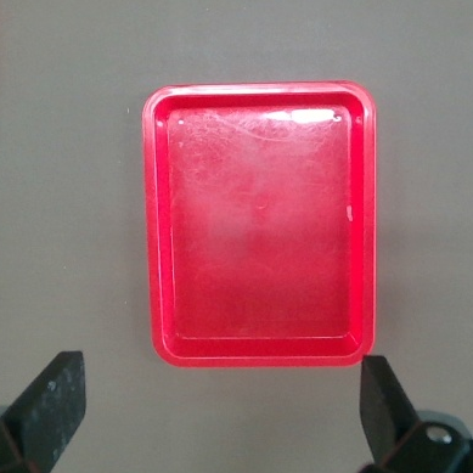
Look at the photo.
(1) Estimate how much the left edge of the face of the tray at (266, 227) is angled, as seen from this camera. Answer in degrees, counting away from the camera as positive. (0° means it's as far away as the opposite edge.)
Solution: 1
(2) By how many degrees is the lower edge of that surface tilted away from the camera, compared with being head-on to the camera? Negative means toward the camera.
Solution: 10
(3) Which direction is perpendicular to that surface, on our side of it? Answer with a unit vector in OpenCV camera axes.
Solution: x=-0.08, y=0.19, z=-0.98
